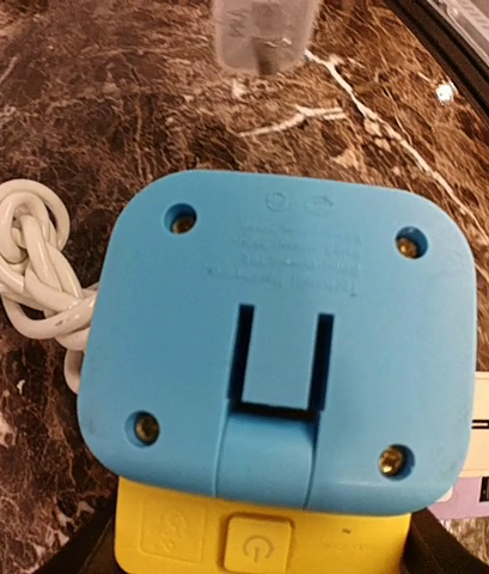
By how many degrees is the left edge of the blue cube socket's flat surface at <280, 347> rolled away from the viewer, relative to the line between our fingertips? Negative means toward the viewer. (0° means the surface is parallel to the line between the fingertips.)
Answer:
3
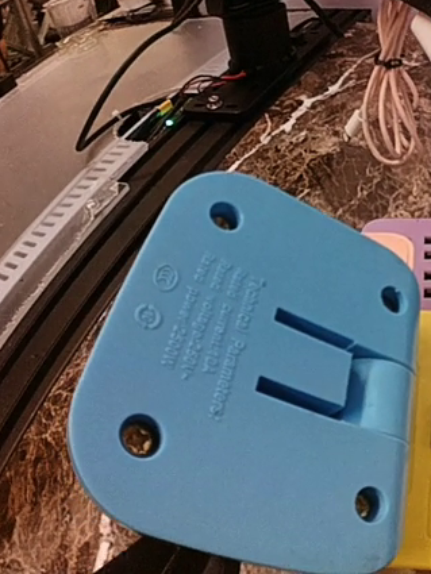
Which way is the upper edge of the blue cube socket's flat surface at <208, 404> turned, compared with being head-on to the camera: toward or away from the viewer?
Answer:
away from the viewer
